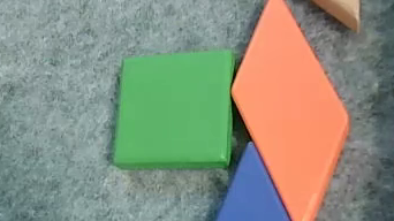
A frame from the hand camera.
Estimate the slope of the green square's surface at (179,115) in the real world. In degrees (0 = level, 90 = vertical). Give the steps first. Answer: Normal (right, down, forward): (-0.29, -0.39, -0.87)
Up: (-0.30, -0.40, -0.87)
Result: 0 degrees
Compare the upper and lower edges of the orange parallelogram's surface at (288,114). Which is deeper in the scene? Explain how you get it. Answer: Normal (right, down, forward): (-0.29, -0.40, -0.87)
Result: the upper edge
